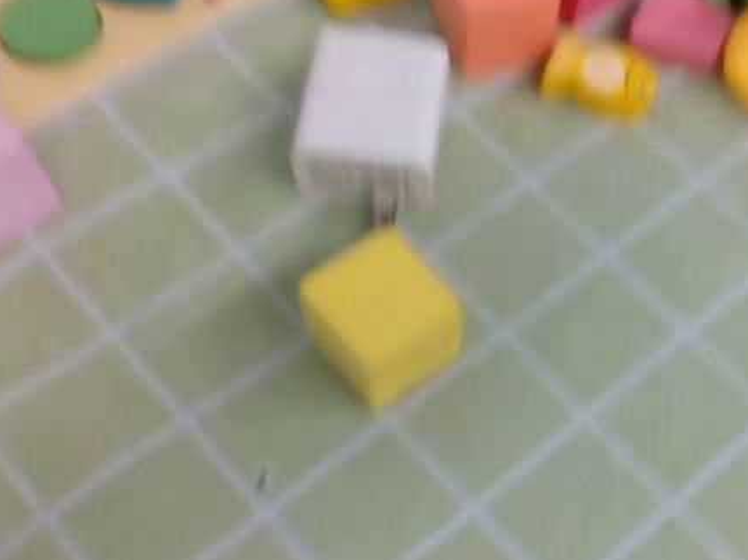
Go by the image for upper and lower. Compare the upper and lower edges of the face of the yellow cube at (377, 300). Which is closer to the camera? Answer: lower
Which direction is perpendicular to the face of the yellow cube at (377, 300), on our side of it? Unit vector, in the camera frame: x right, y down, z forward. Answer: (-0.03, -0.46, -0.89)
